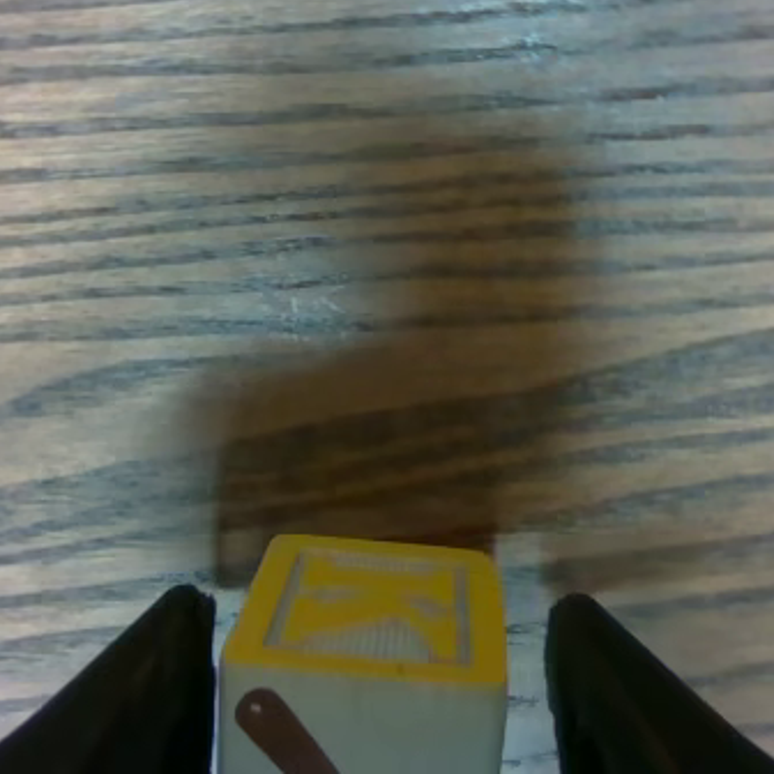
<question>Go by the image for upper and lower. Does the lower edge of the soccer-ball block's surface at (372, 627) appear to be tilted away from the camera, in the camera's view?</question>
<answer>no</answer>
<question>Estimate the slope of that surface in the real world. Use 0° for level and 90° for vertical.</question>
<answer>88 degrees</answer>
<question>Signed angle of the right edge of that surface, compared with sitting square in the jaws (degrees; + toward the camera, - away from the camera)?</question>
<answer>-4</answer>
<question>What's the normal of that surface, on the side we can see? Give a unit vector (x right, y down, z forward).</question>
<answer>[0.07, -0.96, -0.29]</answer>
